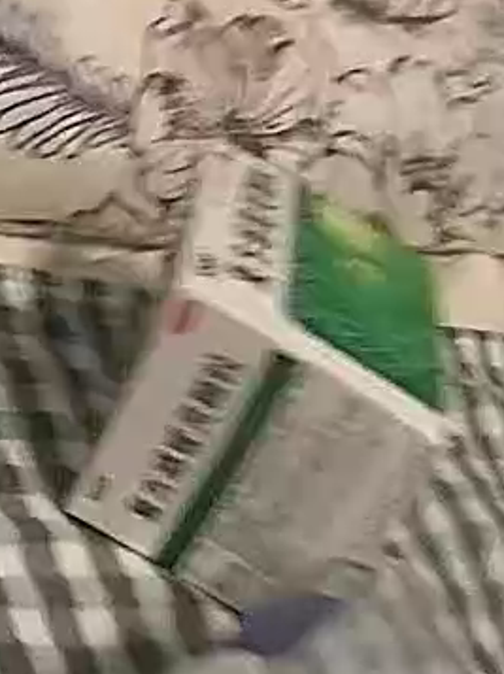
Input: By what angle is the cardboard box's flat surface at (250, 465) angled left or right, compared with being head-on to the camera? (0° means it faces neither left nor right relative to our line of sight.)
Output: Left by 9°.
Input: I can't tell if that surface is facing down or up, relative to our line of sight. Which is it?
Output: Down.
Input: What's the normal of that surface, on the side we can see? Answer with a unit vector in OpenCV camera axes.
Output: [-0.10, 0.46, -0.88]
